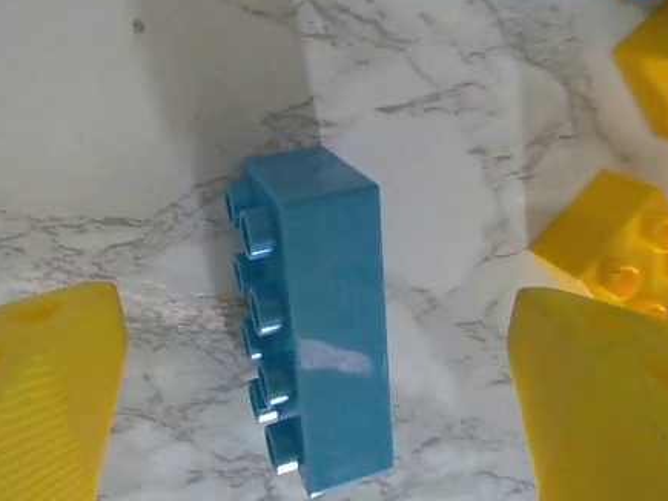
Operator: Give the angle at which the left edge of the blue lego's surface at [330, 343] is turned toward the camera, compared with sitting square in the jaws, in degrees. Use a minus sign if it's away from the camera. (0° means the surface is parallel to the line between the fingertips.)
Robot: 20
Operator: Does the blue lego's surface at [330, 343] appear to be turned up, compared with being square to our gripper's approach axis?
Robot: Yes
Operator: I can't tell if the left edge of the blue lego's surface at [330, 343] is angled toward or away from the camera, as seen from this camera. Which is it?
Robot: Toward the camera
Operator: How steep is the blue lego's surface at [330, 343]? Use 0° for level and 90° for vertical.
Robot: 1°
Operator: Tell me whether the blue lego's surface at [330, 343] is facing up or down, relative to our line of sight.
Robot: Down
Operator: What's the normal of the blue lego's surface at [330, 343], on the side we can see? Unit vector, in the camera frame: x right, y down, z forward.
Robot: [0.36, 0.38, -0.85]
